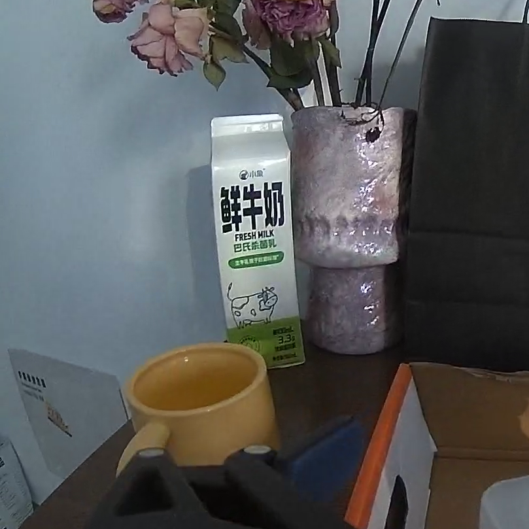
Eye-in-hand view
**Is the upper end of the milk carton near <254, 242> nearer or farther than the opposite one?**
nearer

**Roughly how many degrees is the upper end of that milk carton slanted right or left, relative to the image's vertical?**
4° left

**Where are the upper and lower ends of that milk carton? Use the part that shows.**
<252, 114> and <268, 369>

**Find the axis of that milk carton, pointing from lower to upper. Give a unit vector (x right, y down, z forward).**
(-0.09, -0.98, -0.20)

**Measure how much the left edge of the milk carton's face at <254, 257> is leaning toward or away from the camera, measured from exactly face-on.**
7° toward

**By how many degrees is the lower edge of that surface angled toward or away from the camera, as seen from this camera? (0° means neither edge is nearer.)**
11° away

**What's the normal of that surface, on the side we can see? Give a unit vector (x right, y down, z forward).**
(0.14, 0.20, -0.97)

